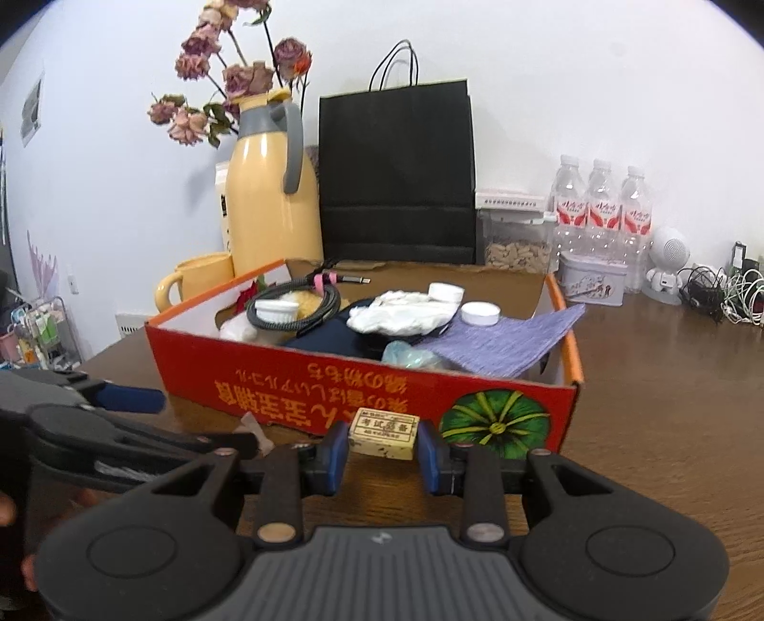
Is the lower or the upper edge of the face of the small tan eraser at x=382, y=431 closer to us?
The lower edge.
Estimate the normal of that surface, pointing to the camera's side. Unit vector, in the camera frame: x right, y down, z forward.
[-0.04, -0.86, -0.50]
